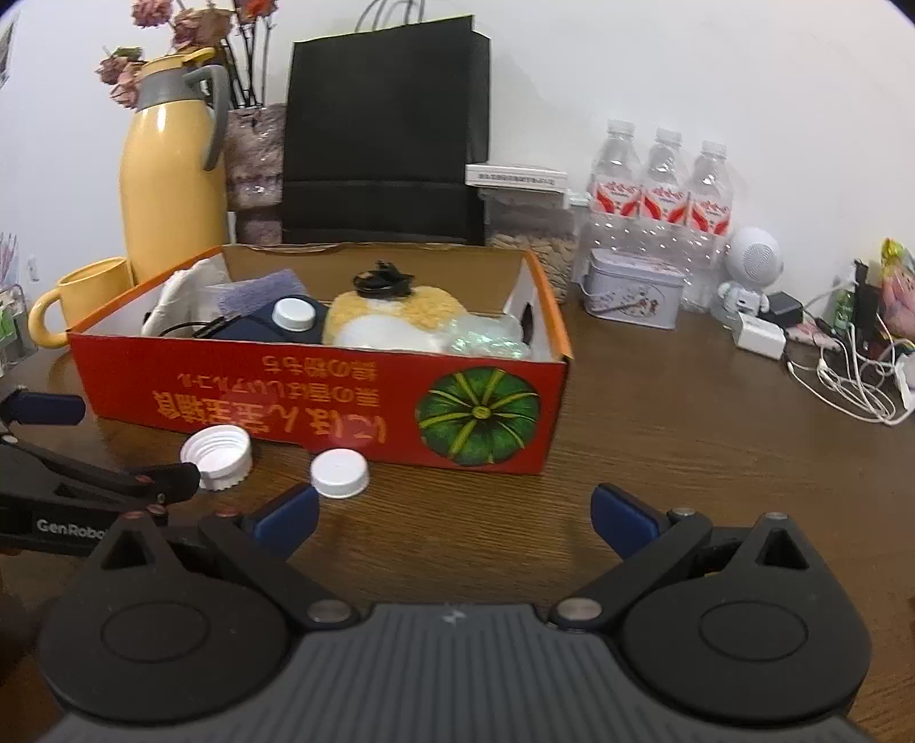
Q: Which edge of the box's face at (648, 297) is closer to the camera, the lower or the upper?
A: the upper edge
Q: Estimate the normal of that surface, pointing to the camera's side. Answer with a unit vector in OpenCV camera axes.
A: (-0.17, 0.43, -0.89)
